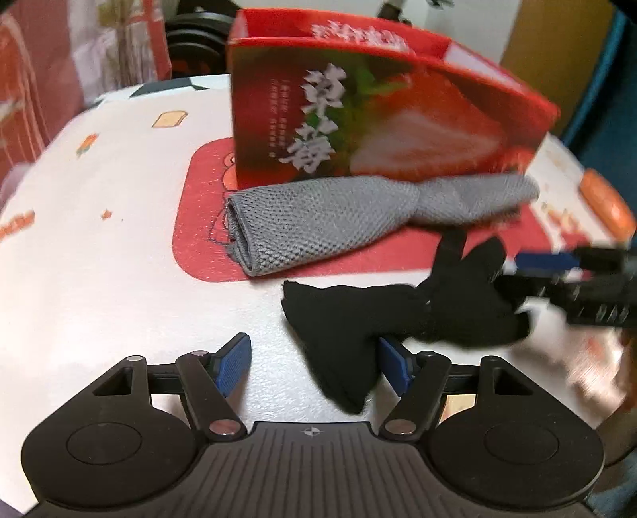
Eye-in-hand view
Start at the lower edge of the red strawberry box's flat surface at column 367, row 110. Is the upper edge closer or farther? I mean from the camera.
closer
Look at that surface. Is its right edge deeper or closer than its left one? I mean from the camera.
deeper
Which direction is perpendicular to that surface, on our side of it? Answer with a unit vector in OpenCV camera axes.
x=0.18, y=0.80, z=-0.57
